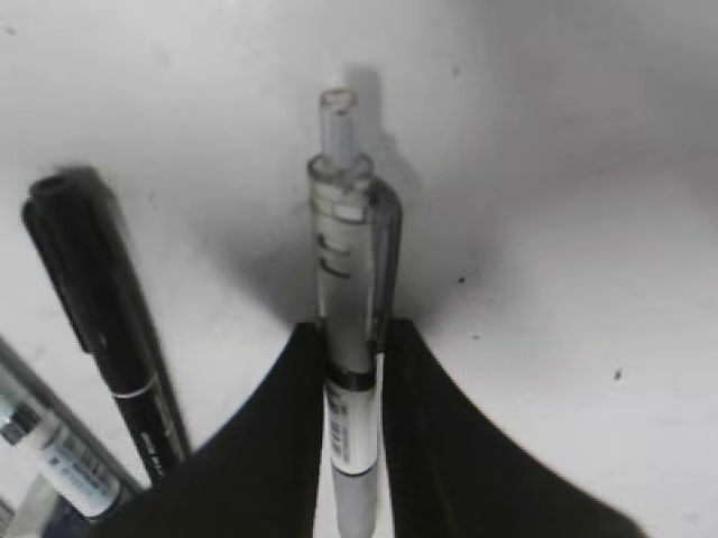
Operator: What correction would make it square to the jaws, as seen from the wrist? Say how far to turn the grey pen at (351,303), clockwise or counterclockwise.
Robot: turn it 1 degree clockwise
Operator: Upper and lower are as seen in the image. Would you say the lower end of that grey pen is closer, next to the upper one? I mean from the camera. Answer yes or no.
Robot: no
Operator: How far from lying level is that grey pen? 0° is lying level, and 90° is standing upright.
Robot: 5 degrees
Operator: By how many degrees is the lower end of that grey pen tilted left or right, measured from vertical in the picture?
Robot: 1 degree right
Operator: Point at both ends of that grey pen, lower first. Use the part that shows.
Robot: (357,537) and (346,88)
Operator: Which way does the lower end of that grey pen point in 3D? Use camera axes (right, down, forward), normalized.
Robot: [0.01, 0.83, 0.56]
